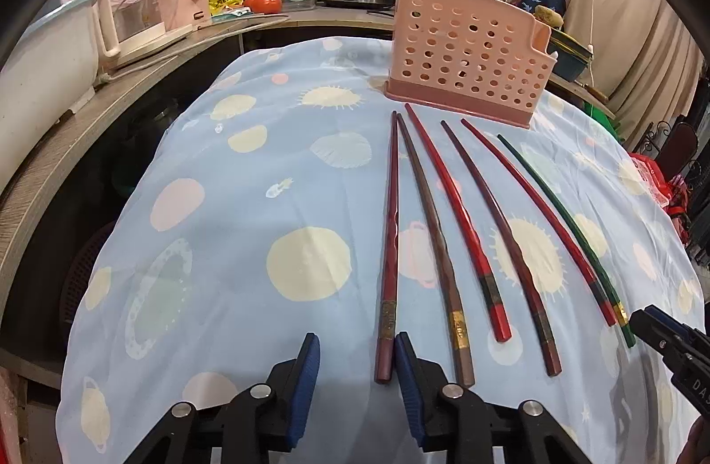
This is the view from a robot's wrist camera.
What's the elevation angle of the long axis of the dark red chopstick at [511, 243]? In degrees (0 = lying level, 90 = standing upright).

0°

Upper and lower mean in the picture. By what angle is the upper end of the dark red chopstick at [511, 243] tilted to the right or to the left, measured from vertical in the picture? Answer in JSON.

{"direction": "left", "degrees": 24}

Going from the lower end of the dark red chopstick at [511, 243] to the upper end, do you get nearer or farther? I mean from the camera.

farther

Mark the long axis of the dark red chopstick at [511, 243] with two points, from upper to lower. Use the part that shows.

[442, 120] and [555, 375]

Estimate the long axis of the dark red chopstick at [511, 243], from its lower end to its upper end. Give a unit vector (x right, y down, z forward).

(-0.12, -0.79, 0.60)

